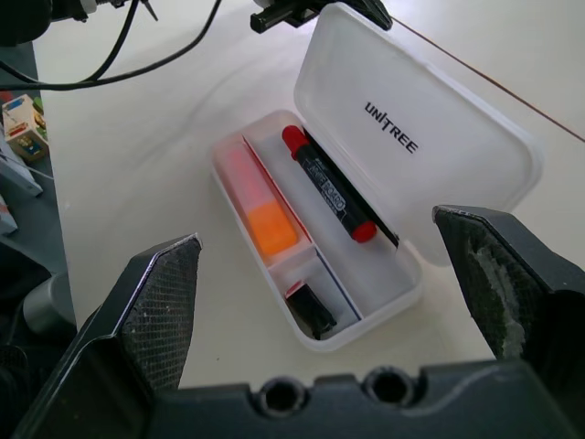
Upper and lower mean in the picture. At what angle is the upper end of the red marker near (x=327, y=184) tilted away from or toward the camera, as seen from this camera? 35° away
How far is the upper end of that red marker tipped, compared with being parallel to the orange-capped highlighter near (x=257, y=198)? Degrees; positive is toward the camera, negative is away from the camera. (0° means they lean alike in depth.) 3
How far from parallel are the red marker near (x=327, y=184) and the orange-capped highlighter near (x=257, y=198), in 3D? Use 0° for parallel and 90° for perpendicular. 3°
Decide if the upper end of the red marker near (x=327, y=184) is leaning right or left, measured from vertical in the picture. left
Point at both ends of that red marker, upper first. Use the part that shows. (x=286, y=127) and (x=368, y=240)
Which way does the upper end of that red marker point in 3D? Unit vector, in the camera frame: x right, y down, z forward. x=-0.44, y=-0.73, z=0.53
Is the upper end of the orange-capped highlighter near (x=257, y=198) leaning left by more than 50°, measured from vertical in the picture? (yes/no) no
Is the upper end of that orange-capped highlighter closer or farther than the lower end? farther
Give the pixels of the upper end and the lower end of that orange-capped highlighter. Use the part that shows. (x=229, y=146) and (x=283, y=250)
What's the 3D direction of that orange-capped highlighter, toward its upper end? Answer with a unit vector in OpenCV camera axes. x=-0.41, y=-0.72, z=0.56
